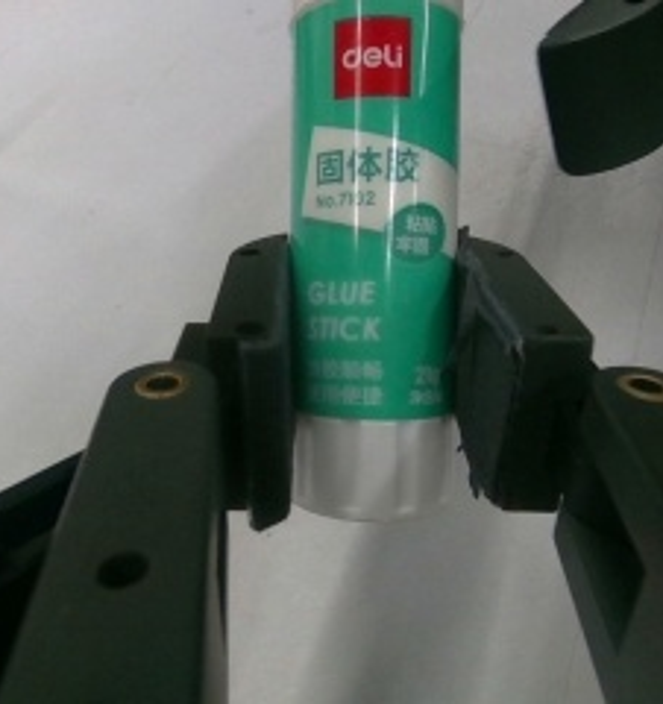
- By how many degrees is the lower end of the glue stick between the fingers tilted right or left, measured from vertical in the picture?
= 0 degrees
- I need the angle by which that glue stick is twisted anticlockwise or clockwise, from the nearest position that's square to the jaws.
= 0 degrees
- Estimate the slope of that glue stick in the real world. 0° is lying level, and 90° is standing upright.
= 40 degrees
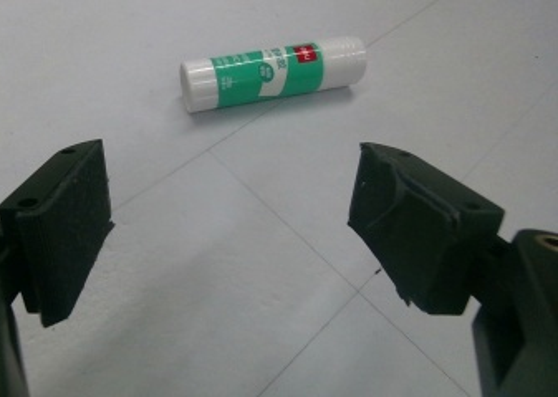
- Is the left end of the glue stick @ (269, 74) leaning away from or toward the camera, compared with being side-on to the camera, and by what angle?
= toward by 22 degrees
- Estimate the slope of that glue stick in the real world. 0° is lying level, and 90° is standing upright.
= 1 degree
